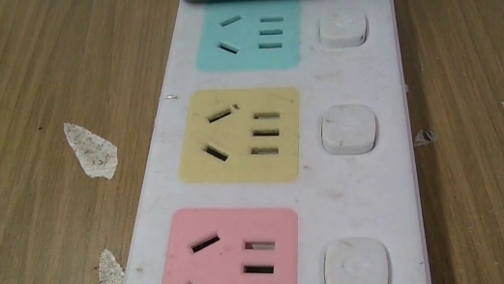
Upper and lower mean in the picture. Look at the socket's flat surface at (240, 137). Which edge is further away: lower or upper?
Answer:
Upper.
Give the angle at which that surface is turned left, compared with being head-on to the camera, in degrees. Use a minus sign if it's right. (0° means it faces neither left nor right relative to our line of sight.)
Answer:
10
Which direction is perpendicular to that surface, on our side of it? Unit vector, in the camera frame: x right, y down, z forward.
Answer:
x=-0.12, y=-0.60, z=-0.79
